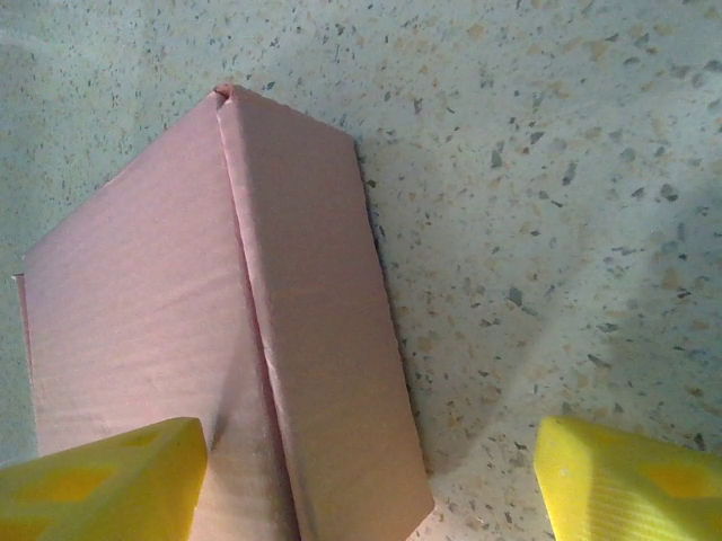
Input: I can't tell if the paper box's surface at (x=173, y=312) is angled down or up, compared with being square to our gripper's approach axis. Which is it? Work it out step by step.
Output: Normal (right, down, forward): (-0.62, 0.01, -0.79)
Fingers: (0.01, -0.43, 0.90)
Result: Up.
